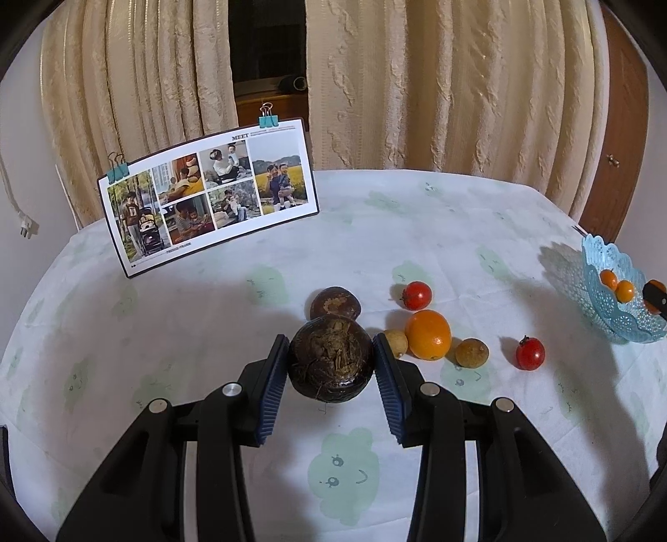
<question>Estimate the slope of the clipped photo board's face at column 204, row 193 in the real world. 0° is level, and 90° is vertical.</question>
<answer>72 degrees</answer>
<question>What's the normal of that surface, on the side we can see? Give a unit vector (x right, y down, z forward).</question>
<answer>x=0.45, y=0.32, z=-0.83</answer>
